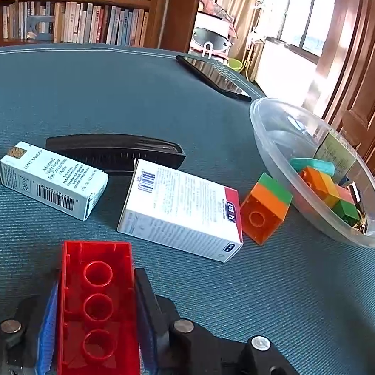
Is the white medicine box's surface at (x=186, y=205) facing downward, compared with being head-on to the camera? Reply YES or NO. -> NO
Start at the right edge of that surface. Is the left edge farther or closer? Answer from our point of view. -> Closer
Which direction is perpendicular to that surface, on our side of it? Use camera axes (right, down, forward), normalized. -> [0.37, -0.67, -0.65]
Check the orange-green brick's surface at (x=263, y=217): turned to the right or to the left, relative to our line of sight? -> To the left
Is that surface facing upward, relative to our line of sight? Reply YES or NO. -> NO
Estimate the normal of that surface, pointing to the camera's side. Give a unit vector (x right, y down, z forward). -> [-0.51, 0.44, -0.74]
